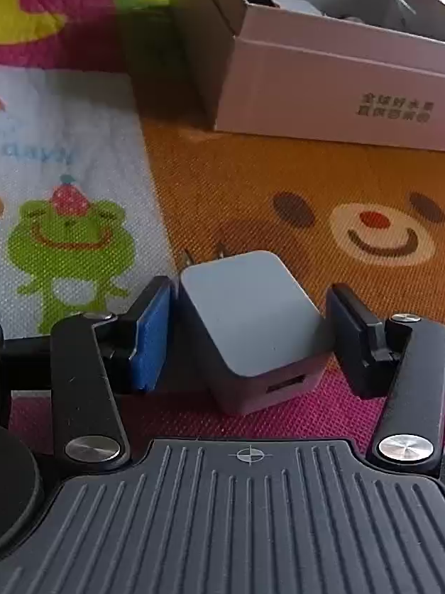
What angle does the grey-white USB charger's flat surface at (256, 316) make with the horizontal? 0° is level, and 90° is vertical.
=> 9°
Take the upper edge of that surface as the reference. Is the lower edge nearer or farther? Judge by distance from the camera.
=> Nearer
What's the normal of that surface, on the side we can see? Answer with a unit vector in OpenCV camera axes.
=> x=0.07, y=-0.65, z=-0.76
